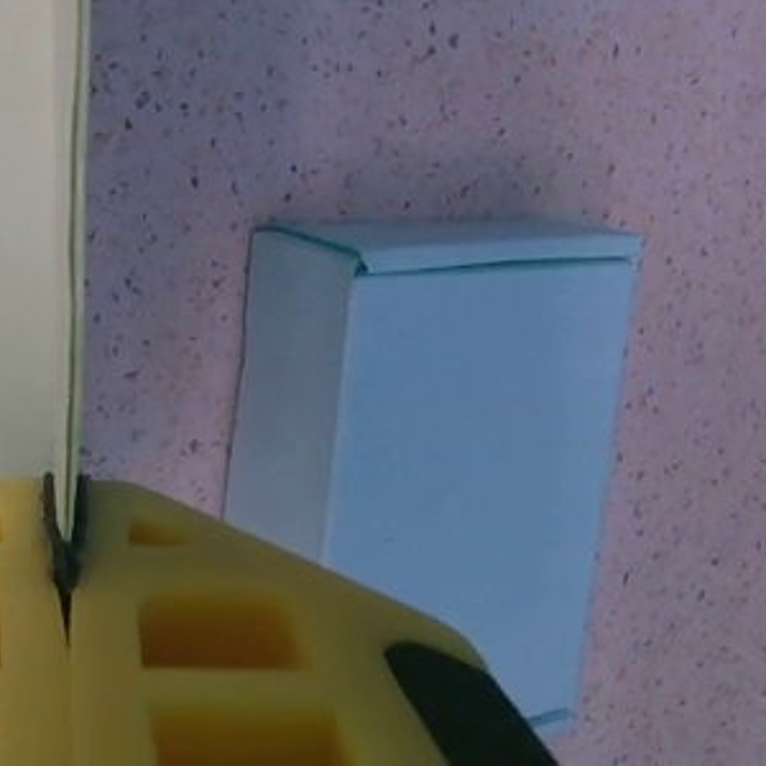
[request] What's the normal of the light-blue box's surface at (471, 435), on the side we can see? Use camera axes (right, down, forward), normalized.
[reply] (0.62, 0.31, -0.72)
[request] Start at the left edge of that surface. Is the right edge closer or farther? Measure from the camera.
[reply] Farther
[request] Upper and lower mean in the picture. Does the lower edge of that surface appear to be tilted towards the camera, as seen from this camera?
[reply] Nope
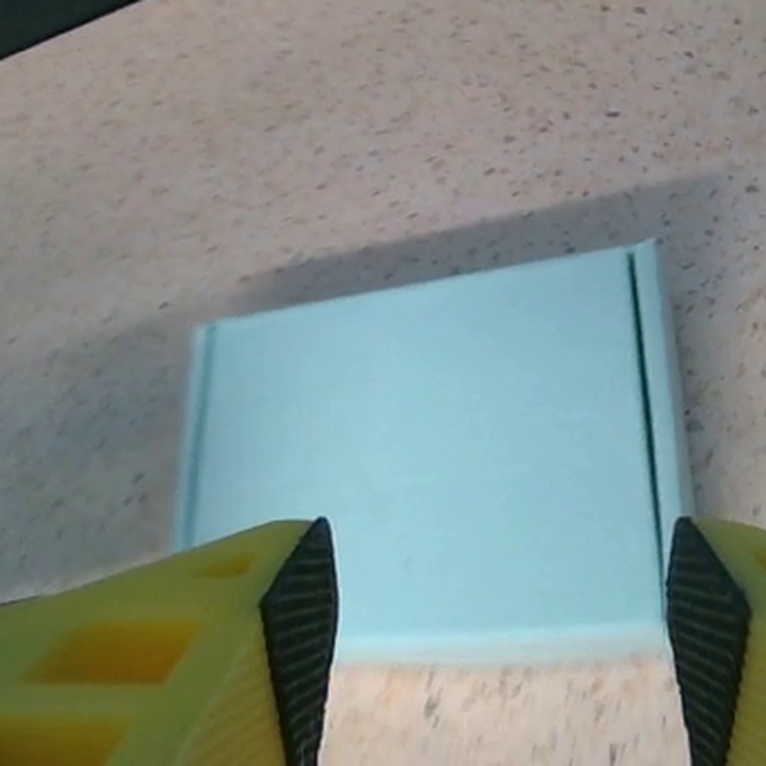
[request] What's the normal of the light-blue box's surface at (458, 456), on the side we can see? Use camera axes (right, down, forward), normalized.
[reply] (-0.46, -0.27, -0.84)
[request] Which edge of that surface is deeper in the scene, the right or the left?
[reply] The left edge
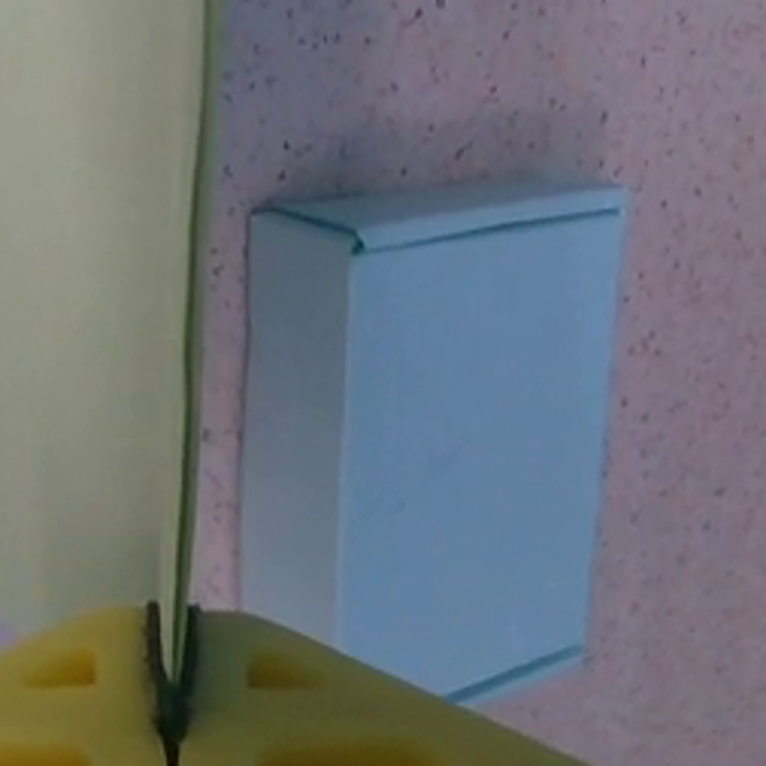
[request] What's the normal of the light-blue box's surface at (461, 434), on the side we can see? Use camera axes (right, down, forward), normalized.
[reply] (0.63, 0.30, -0.72)
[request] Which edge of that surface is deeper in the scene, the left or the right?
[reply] The right edge
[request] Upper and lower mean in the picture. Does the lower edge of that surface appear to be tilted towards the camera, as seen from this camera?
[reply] Nope
